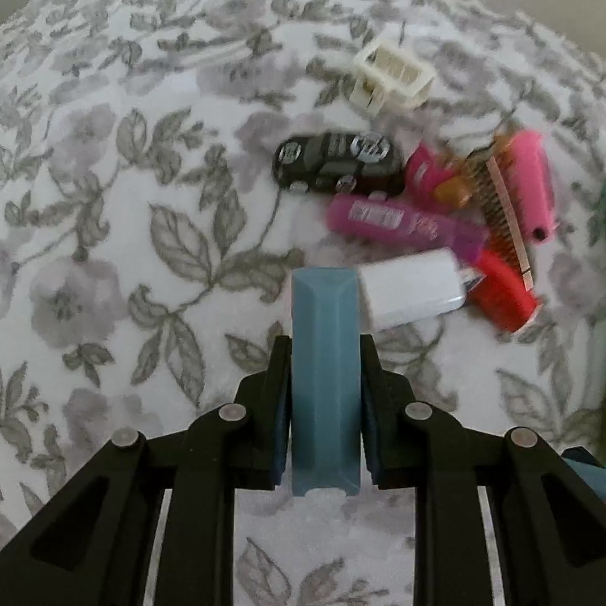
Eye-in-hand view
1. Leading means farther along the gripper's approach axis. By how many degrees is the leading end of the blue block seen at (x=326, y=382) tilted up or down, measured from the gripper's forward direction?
57° up
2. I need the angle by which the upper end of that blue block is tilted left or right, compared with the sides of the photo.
0°
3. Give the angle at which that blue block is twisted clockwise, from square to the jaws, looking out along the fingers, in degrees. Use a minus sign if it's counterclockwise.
0
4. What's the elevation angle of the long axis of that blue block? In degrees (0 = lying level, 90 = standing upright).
3°
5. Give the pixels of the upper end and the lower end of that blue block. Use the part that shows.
(x=325, y=268) and (x=326, y=496)
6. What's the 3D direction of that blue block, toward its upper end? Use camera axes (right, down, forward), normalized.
(0.01, -0.99, 0.17)
